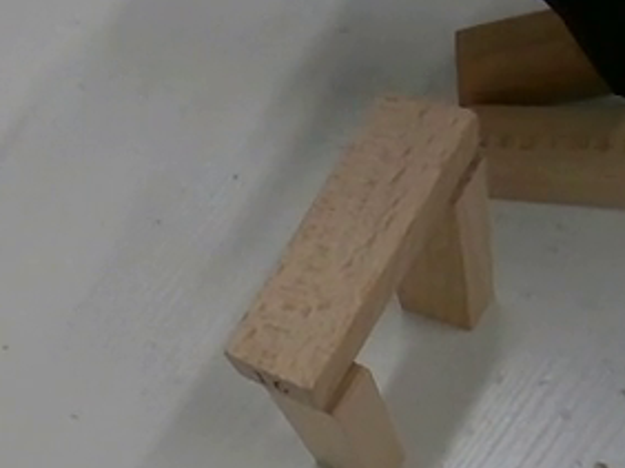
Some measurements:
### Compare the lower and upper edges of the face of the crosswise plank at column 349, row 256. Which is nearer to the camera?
lower

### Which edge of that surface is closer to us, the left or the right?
right

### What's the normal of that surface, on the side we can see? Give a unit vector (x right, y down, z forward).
(-0.22, -0.50, -0.84)

